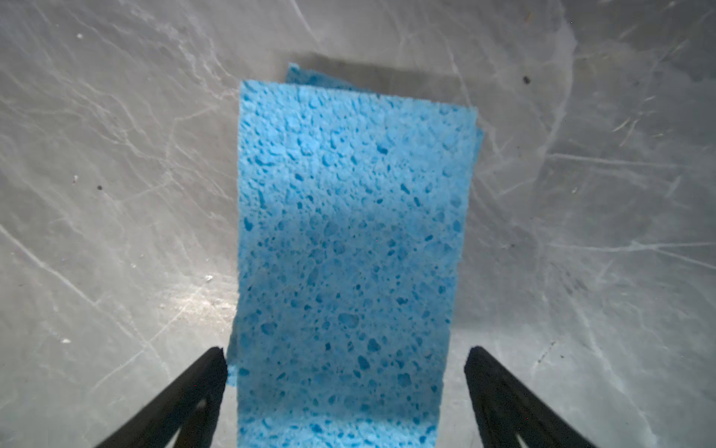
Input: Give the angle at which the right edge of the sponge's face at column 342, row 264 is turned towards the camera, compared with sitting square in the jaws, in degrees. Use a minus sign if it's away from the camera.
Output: -3
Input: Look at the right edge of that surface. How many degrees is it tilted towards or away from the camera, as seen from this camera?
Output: 2 degrees away from the camera
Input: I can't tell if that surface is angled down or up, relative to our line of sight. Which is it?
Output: down
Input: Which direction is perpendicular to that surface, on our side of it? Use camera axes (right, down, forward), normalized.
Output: (0.09, 0.16, -0.98)
